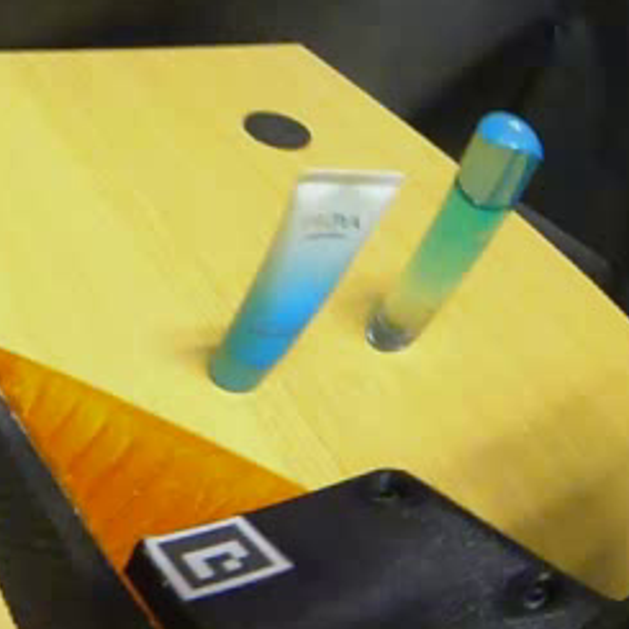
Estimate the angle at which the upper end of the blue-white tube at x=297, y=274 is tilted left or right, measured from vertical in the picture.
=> Right by 31 degrees.
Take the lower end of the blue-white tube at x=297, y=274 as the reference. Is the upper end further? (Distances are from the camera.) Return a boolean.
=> False
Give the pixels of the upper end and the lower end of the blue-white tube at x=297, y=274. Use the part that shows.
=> x=360, y=157 and x=224, y=387
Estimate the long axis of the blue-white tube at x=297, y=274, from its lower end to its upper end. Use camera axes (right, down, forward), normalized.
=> [0.40, -0.69, -0.60]
